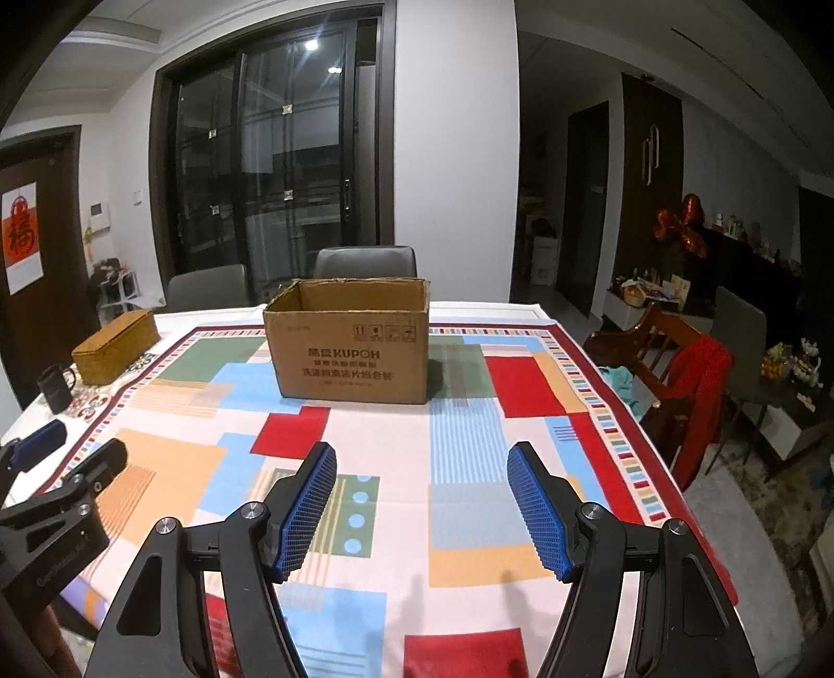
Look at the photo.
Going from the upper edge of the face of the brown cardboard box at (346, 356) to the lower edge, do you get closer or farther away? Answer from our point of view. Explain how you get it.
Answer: Normal (right, down, forward): (-0.06, 0.47, -0.88)
Result: farther away
